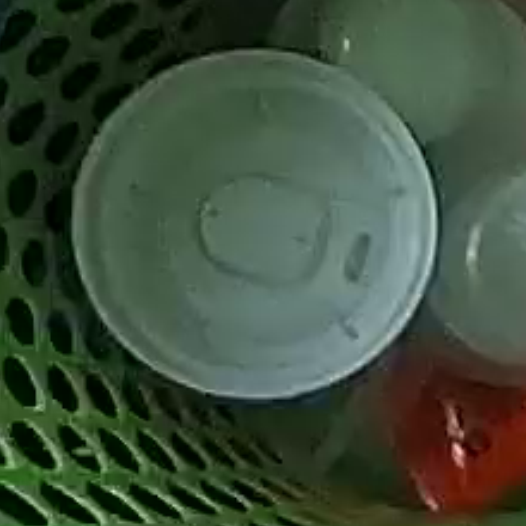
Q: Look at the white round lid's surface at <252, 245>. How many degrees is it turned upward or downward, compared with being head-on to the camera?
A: 3 degrees upward
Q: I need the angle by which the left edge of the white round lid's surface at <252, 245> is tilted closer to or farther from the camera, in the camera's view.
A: 10 degrees farther from the camera
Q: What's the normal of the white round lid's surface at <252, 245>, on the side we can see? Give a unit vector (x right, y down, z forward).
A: x=-0.16, y=-0.04, z=-0.99
